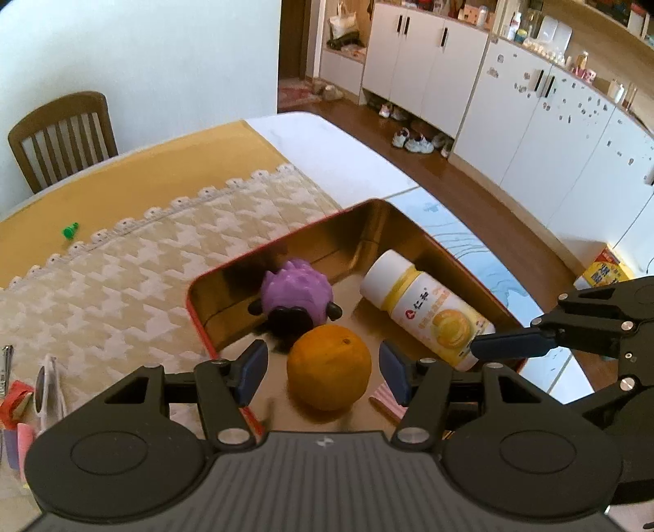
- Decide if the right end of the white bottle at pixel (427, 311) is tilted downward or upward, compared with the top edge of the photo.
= down
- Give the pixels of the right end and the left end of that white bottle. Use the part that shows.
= (481, 355) and (371, 266)
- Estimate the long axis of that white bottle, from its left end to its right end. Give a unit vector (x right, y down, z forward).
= x=0.72, y=0.59, z=-0.38
